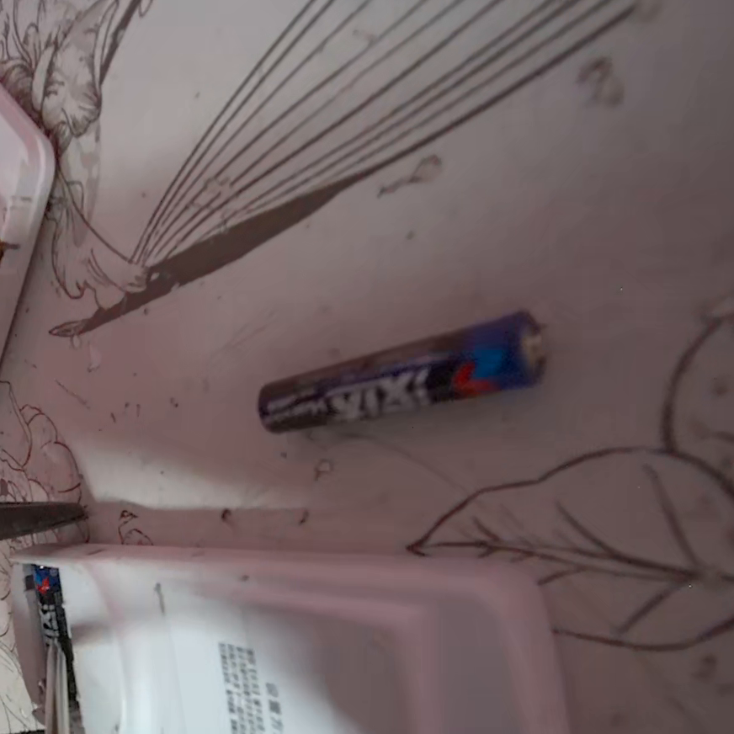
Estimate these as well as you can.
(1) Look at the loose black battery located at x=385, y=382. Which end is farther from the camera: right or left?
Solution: the left end
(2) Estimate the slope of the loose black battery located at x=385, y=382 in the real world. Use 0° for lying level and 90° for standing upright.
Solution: 2°
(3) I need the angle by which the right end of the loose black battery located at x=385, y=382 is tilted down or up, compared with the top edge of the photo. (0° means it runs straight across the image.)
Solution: 13° up
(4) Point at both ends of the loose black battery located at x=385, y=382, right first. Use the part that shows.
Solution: x=545, y=344 and x=258, y=412
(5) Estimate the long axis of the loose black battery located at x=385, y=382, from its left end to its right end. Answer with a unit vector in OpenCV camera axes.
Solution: [0.84, -0.20, -0.50]
